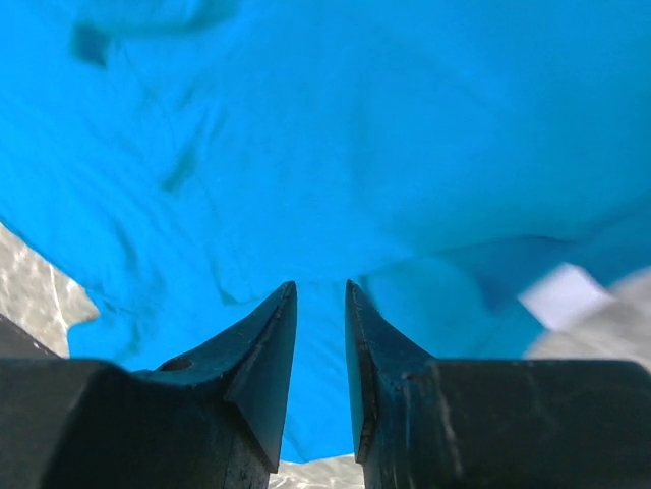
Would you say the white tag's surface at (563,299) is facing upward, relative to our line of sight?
No
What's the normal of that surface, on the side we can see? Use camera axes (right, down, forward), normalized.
x=-0.38, y=0.44, z=-0.82
